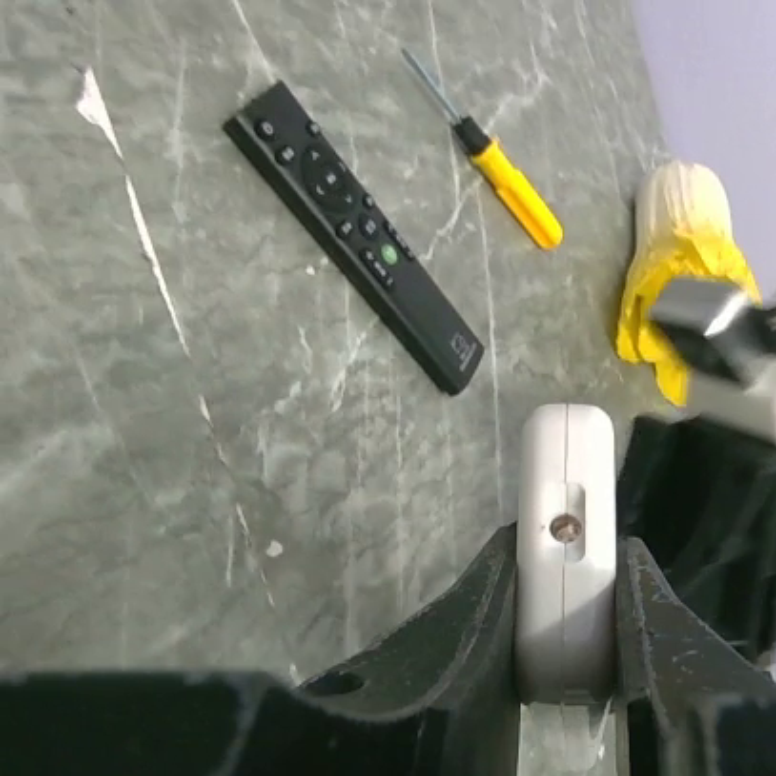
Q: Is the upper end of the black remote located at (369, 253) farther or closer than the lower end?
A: closer
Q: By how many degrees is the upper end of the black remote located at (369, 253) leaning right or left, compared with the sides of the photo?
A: left by 38°
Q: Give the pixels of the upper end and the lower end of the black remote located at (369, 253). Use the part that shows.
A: (250, 102) and (472, 382)
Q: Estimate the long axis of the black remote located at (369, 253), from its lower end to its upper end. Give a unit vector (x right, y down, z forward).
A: [-0.61, -0.71, -0.37]
